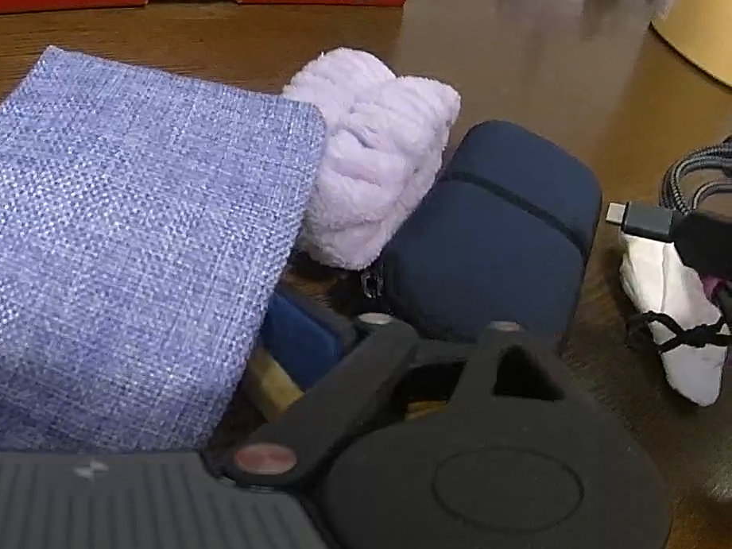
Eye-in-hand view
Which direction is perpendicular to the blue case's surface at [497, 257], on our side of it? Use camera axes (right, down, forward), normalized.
[0.27, -0.64, -0.72]
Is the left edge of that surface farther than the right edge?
No
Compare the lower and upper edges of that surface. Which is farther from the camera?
Upper
